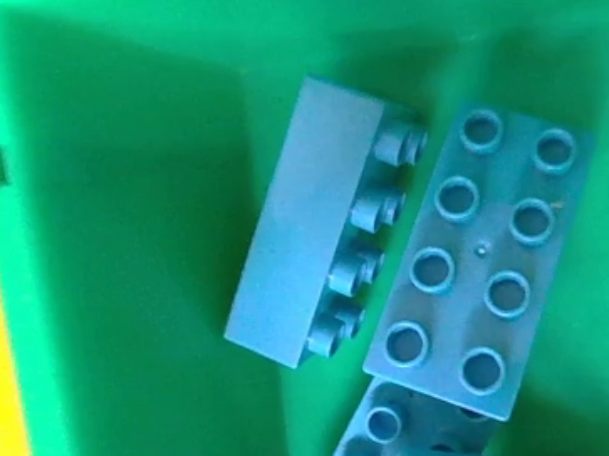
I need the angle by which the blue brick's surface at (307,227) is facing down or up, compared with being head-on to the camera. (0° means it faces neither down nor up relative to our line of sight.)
Down by 6°
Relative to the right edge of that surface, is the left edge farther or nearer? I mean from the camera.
Farther
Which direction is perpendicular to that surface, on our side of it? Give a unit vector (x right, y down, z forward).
(-0.35, 0.10, -0.93)
